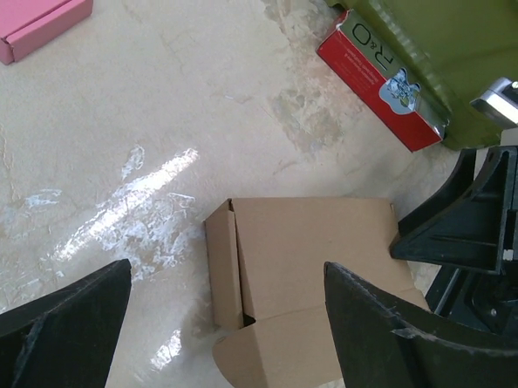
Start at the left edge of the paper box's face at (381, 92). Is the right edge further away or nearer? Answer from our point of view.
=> nearer
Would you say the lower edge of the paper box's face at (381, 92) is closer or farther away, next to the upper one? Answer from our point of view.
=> farther away
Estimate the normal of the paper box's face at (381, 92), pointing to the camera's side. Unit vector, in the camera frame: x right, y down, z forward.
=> (-0.45, 0.72, -0.52)
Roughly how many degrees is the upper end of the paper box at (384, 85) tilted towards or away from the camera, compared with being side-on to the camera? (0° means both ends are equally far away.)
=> 17° towards the camera
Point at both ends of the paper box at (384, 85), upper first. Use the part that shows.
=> (330, 27) and (437, 143)
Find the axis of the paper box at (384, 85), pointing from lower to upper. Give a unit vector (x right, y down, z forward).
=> (-0.74, -0.63, -0.23)
